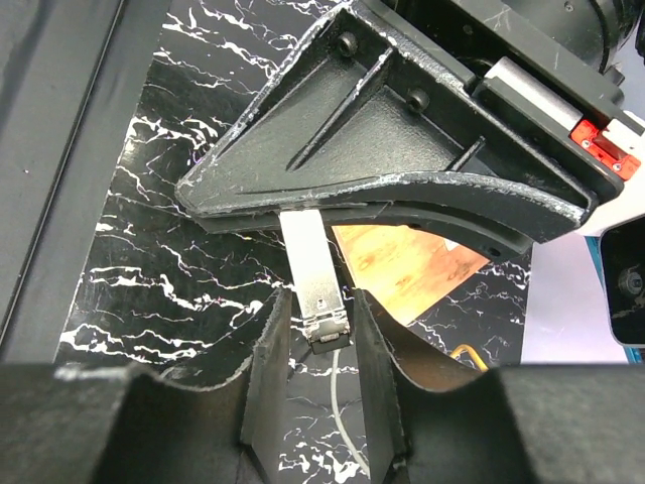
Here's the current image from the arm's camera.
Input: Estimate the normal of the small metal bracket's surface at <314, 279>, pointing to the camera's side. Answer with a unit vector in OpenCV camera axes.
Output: x=0.01, y=-0.20, z=-0.98
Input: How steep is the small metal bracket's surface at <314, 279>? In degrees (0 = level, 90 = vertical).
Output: 31 degrees.
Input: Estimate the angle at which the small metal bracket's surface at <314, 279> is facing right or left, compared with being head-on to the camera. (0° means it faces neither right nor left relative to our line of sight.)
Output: 1 degree left.
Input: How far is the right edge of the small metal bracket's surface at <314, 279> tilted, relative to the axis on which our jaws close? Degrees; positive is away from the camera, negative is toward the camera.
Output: 1
